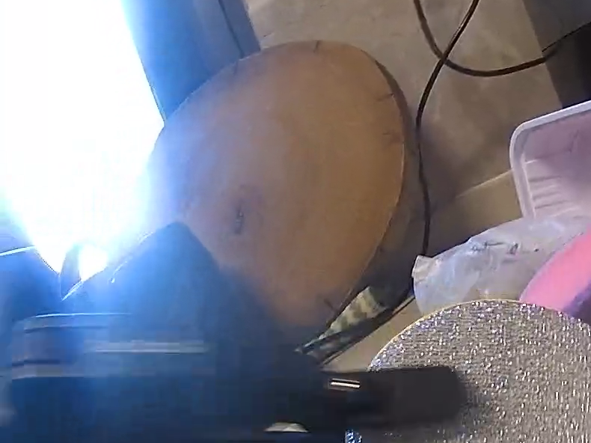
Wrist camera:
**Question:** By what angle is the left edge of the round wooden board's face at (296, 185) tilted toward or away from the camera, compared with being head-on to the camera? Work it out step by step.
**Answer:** Normal (right, down, forward): [-0.49, -0.11, -0.86]
Result: 30° away.

